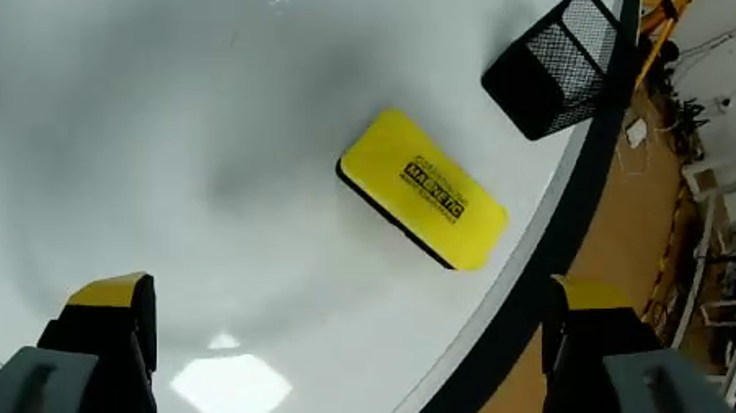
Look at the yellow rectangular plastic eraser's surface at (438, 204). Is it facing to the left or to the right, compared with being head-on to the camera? right
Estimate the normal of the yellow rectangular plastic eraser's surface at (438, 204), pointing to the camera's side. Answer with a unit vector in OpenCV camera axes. (0.23, -0.05, -0.97)
